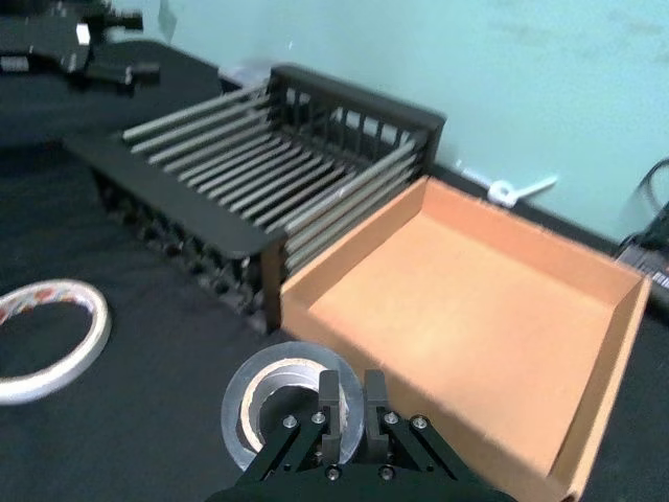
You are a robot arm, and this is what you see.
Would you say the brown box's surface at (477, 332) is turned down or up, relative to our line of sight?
up
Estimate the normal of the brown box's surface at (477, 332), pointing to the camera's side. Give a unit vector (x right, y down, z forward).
(0.04, -0.75, -0.66)
